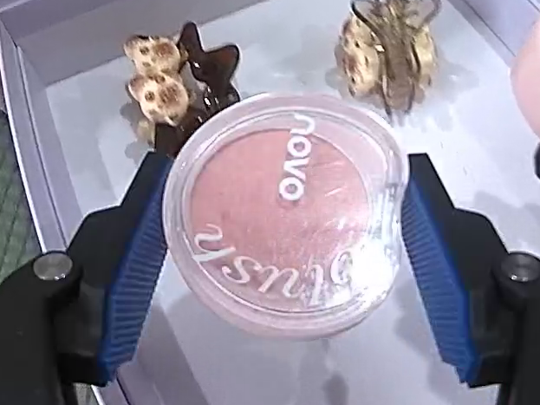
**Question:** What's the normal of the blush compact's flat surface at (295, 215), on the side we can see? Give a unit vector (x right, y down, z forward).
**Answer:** x=0.05, y=-0.34, z=-0.94

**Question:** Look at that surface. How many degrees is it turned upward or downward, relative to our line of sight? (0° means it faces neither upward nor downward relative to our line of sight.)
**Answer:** Upward by 19 deg

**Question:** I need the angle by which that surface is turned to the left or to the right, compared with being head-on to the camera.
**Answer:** To the right by 5 deg

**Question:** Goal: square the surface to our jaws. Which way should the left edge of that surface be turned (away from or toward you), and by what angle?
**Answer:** Turn it away from me by 4 deg

